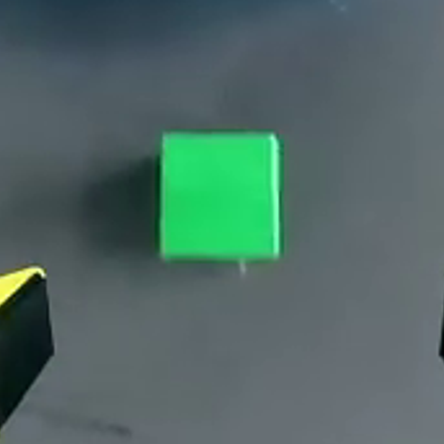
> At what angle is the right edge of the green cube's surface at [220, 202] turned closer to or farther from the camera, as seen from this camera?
2° closer
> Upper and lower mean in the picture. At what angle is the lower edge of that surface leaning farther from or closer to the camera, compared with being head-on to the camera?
3° closer
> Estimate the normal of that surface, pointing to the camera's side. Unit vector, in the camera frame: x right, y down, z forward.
(-0.03, -0.01, -1.00)
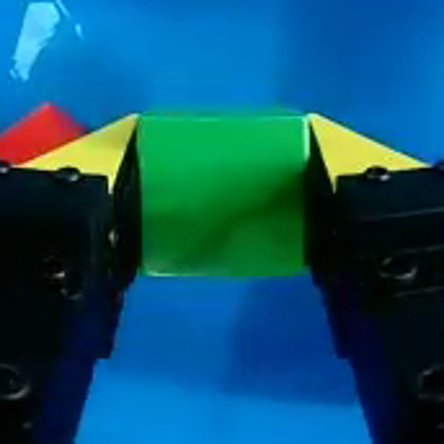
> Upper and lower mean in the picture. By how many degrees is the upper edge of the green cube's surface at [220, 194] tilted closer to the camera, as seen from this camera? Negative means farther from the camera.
6
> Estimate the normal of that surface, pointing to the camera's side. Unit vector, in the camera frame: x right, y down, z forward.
(0.02, 0.15, -0.99)
